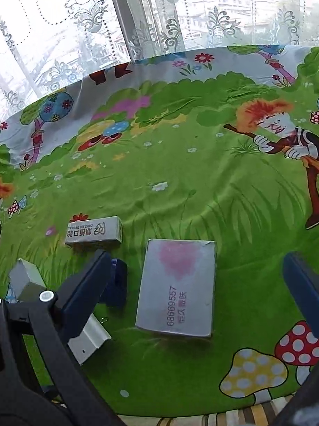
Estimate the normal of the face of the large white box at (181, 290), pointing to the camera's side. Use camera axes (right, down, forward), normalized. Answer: [-0.28, -0.46, -0.84]
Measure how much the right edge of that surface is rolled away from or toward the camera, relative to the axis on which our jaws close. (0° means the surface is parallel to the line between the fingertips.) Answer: 8 degrees toward
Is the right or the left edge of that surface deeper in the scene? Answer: left
